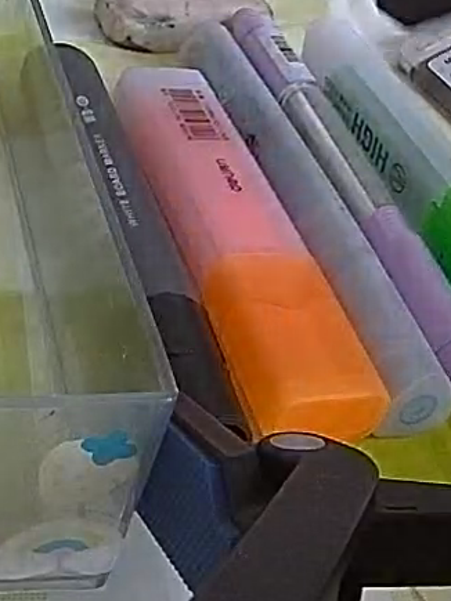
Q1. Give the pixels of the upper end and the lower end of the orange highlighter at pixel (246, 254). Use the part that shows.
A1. (149, 58) and (334, 452)

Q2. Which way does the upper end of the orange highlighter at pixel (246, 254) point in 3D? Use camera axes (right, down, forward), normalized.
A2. [-0.32, -0.72, 0.61]

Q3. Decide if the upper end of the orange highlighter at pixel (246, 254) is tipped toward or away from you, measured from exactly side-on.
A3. away

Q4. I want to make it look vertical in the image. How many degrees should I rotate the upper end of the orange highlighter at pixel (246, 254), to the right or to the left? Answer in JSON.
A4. {"turn": "right", "degrees": 25}

